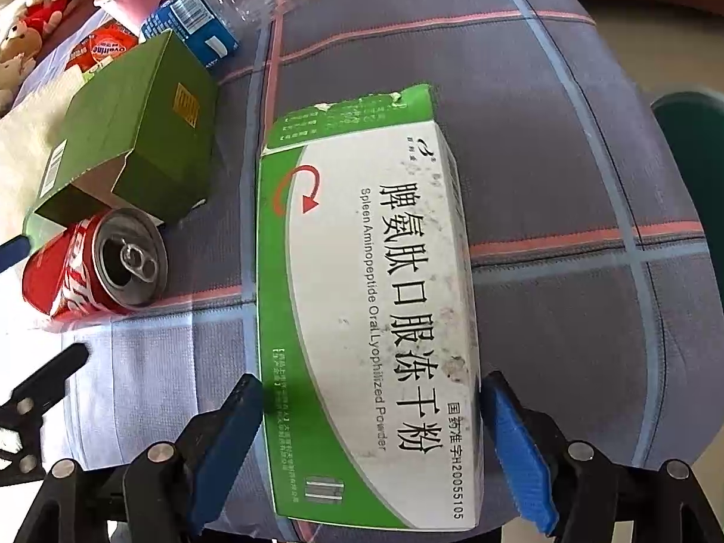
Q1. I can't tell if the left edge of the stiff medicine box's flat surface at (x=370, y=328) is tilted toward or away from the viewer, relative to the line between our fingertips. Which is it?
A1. Away

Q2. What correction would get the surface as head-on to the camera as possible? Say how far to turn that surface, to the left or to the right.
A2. Turn it right by 14 degrees

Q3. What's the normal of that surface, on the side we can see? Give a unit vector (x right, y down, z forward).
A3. (-0.27, -0.19, -0.94)

